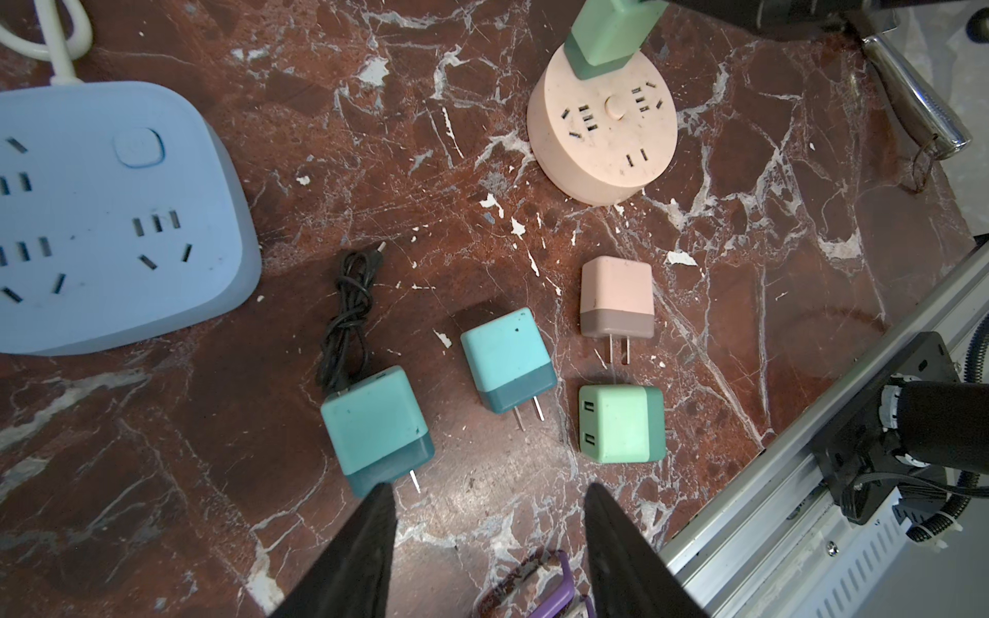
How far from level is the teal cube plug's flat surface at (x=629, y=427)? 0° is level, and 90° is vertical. 3°.
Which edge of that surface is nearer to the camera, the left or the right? Left.
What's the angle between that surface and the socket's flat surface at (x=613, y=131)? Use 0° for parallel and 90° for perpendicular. 3°.
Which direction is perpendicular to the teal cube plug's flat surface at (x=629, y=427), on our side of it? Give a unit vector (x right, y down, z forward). (0.25, -0.13, -0.96)
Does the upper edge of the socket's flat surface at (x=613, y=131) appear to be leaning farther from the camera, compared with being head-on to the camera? Yes.
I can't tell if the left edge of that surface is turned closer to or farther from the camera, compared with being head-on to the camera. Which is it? Closer.
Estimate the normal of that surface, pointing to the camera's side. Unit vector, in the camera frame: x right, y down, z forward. (0.30, -0.12, -0.95)
